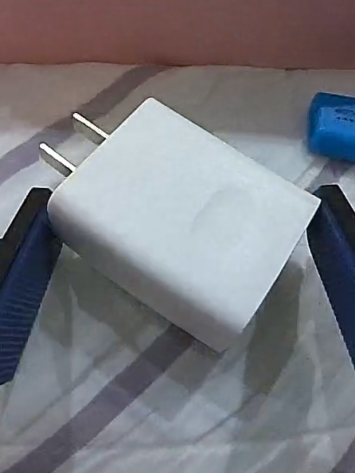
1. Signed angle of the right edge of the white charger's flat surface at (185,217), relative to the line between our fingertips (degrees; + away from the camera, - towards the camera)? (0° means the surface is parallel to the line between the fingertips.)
5
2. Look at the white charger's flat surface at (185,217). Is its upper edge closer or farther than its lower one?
Farther.
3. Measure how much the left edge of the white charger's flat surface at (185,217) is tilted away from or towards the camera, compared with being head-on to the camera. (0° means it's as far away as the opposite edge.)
7° towards.
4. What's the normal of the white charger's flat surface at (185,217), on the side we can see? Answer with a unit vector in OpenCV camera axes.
[0.10, -0.43, -0.90]
